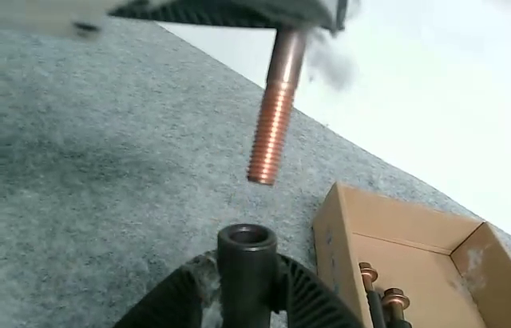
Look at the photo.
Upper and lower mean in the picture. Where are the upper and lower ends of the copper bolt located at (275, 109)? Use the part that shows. (293, 28) and (260, 183)
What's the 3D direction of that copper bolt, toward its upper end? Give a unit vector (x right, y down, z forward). [0.21, -0.97, 0.08]
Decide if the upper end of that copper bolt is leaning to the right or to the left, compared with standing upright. left
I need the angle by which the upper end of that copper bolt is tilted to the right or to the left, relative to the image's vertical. right by 12 degrees
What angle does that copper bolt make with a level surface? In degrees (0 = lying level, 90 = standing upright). 51 degrees
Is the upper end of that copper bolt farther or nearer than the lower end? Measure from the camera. farther
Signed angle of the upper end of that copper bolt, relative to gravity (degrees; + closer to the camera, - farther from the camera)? -38
